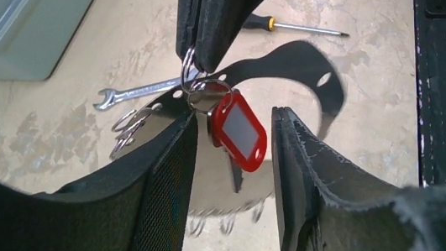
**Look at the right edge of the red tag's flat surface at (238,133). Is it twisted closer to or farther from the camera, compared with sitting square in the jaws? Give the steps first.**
Normal (right, down, forward): (0.71, 0.18, -0.68)
Line between the fingertips: (1.00, 0.01, -0.08)
Result: Farther

